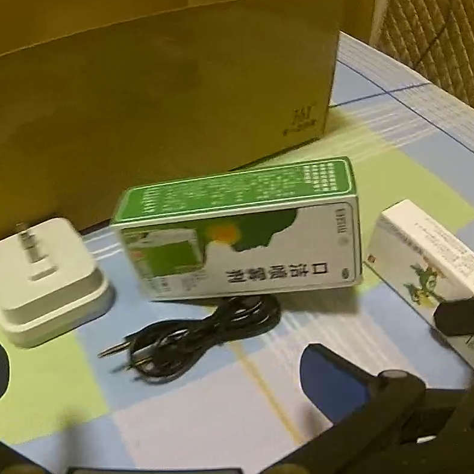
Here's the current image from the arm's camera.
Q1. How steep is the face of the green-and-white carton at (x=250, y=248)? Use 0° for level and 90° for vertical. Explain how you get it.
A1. Normal (right, down, forward): x=-0.07, y=0.64, z=-0.76
Up: x=0.07, y=-0.71, z=-0.71
Result: 85 degrees

